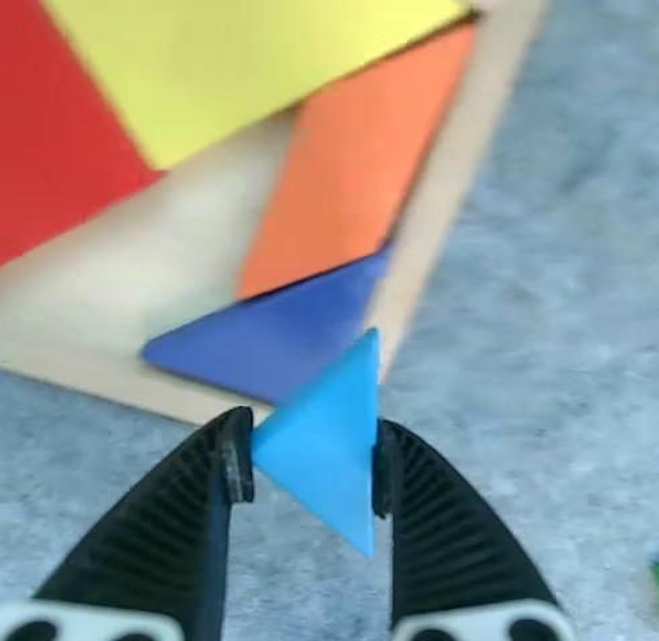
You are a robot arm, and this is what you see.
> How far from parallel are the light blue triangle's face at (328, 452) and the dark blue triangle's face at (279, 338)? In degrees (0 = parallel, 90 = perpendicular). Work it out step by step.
Normal (right, down, forward): [0.05, 0.16, -0.99]
Other normal: [-0.05, 0.45, -0.89]
Result: 18 degrees
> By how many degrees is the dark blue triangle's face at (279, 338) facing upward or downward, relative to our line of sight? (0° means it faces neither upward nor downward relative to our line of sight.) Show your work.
Normal (right, down, forward): [-0.05, 0.45, -0.89]
Result: 29 degrees downward
